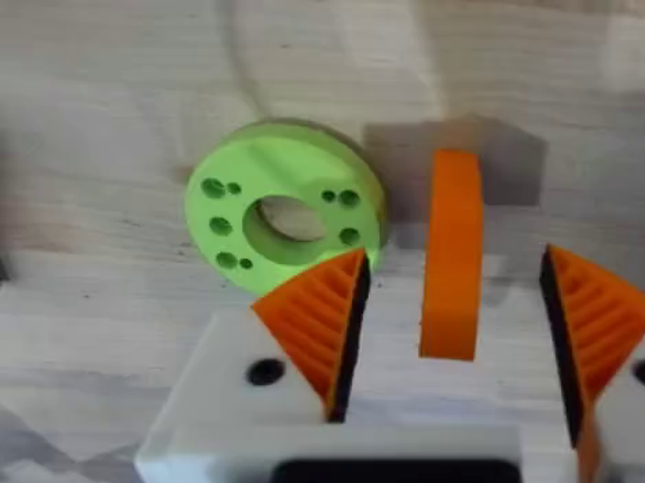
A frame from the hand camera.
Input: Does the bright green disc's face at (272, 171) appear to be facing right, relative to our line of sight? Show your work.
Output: Normal (right, down, forward): (-0.21, 0.56, -0.80)
Result: no
